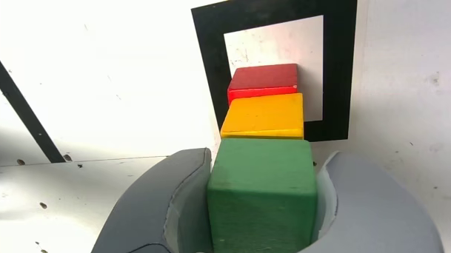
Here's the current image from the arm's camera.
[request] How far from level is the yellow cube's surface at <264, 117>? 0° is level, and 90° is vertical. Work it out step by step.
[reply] Normal (right, down, forward): [-0.14, -0.86, -0.49]
Up: [-0.17, 0.49, -0.86]
Result: 88 degrees
